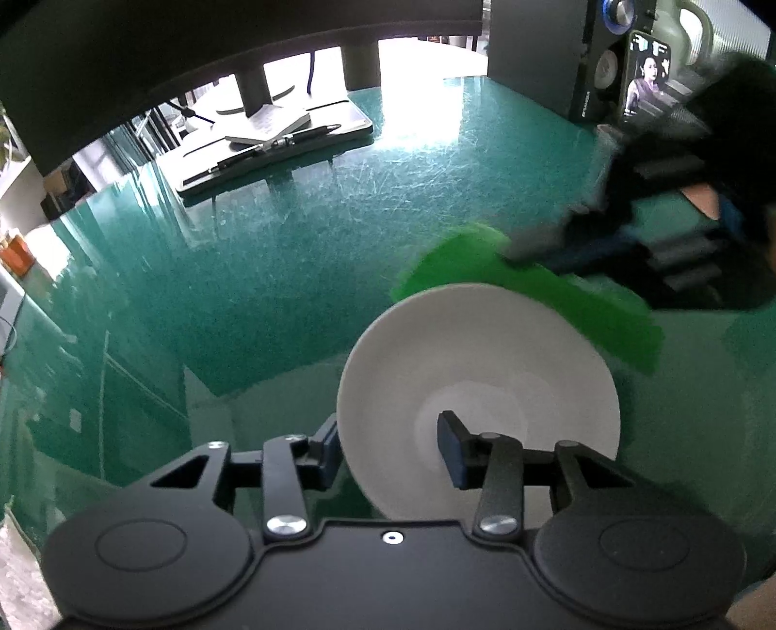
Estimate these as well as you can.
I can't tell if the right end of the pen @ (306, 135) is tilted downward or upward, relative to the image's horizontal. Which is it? Up.
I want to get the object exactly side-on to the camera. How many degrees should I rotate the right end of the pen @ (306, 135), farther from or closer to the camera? Turn it 6° closer to the camera.
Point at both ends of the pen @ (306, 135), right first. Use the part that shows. (341, 126) and (271, 145)
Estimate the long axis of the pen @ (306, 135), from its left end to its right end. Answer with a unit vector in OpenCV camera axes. (0.93, -0.33, 0.18)
